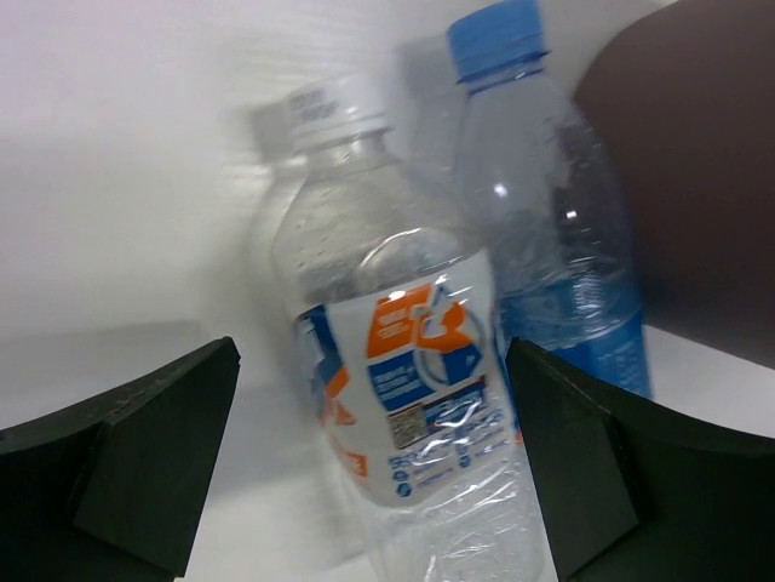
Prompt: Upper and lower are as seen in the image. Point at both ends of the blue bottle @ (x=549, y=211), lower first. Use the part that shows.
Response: (x=621, y=405) and (x=474, y=11)

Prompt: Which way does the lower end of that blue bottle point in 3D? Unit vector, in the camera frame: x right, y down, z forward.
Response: [0.37, 0.92, 0.07]

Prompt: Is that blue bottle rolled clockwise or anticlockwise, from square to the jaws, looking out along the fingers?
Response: Anticlockwise.

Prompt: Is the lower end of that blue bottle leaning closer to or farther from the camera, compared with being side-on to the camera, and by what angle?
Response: Farther from the camera by 3°.

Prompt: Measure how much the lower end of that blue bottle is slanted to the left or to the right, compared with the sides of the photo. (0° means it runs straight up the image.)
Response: To the right by 20°.

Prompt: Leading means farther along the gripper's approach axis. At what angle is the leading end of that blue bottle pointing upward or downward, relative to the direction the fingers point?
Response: Upward by 45°.

